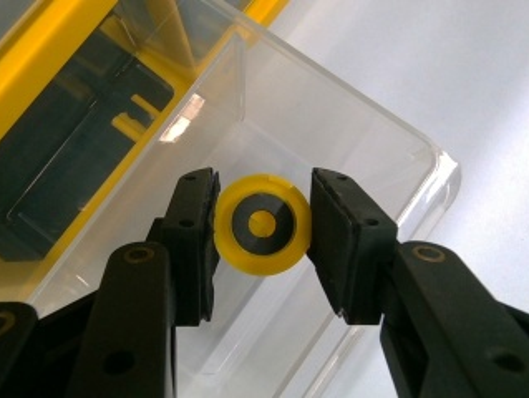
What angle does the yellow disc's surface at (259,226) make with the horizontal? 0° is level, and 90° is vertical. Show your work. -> Normal (right, down, forward): x=0.06, y=-0.01, z=-1.00
Up: x=0.03, y=-0.15, z=-0.99
Result: 8°
